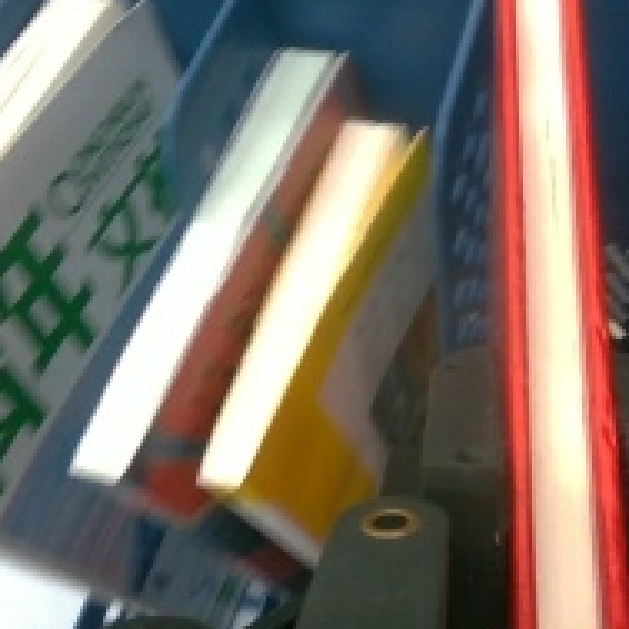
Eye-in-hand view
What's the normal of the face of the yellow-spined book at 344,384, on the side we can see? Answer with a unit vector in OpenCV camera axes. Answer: [0.86, 0.19, -0.48]
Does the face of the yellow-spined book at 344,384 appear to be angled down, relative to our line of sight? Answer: yes
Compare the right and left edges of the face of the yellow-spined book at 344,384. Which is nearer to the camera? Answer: the left edge
